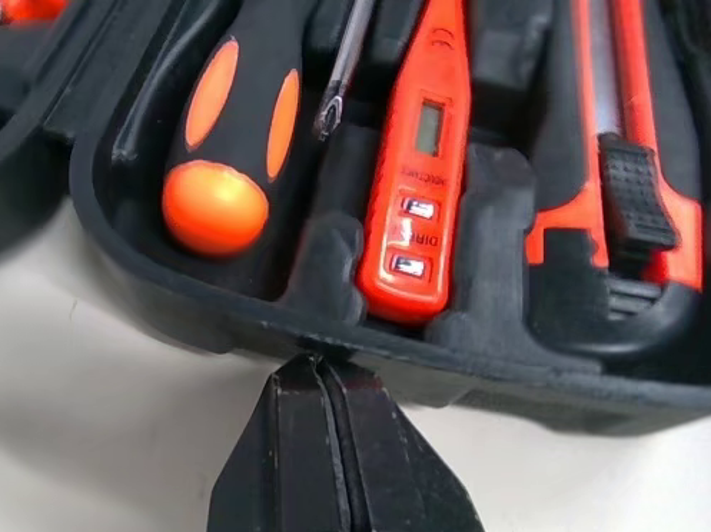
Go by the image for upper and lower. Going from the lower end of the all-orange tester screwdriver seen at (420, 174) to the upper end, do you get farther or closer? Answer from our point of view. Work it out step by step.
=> Ends: upper (445, 0); lower (398, 323)
Axis, lower to upper (right, down, forward): x=0.15, y=-0.82, z=0.55
Result: Farther.
